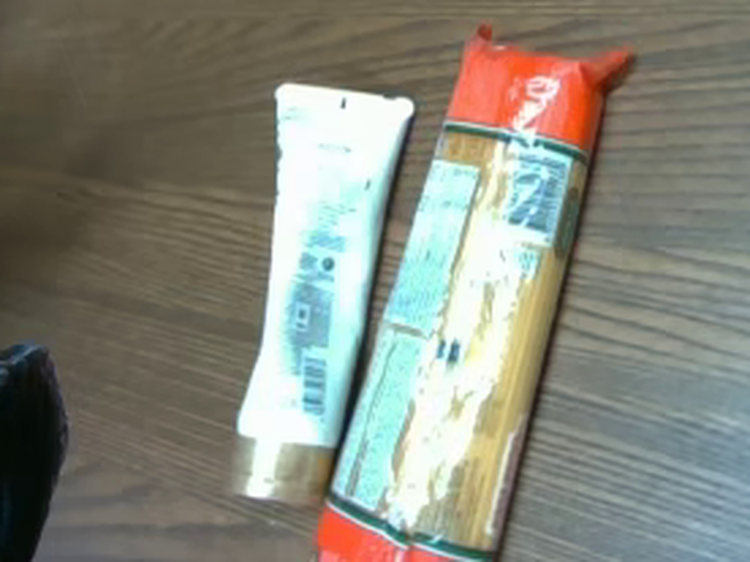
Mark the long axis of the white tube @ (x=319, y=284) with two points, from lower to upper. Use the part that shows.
(x=284, y=500) and (x=350, y=90)
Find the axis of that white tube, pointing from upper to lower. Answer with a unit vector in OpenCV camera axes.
(-0.12, 0.98, -0.19)
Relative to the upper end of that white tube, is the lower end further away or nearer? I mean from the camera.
nearer
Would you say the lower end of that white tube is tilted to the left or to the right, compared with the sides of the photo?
left
